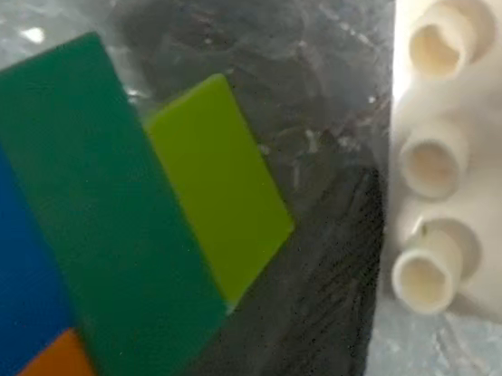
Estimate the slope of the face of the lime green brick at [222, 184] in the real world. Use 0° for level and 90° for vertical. 85°
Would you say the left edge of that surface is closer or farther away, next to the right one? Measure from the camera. Closer
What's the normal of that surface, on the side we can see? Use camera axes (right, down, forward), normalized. (0.65, -0.21, -0.73)
